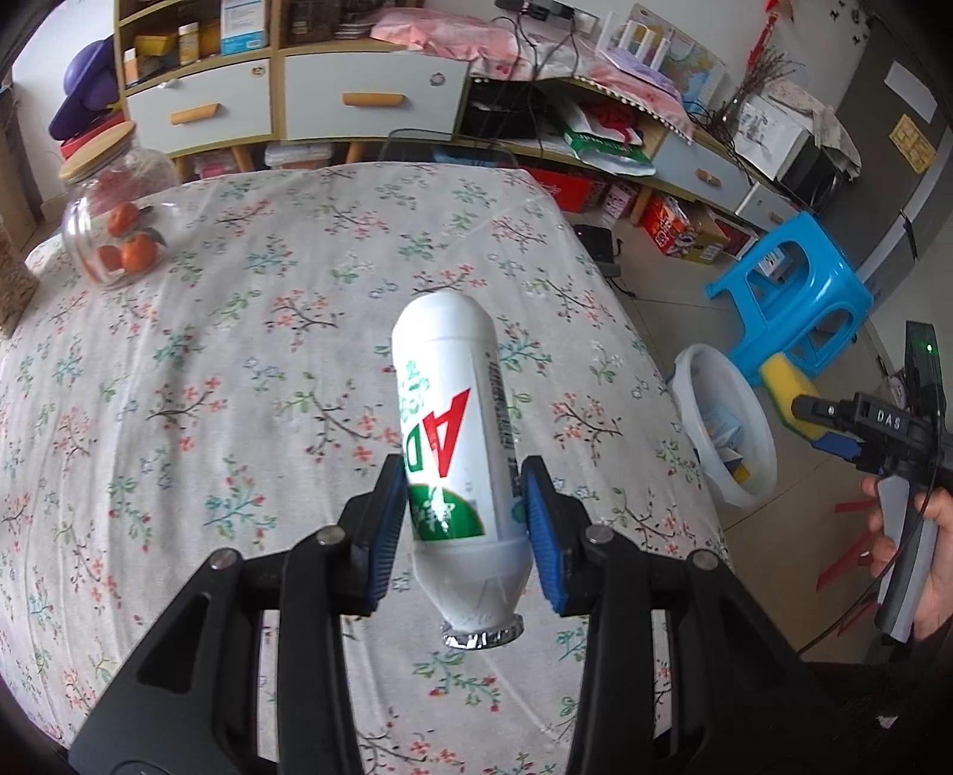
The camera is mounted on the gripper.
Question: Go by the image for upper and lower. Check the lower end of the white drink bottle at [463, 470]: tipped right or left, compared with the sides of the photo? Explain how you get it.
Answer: Ends: lower [489, 647]; upper [438, 290]
Result: Right

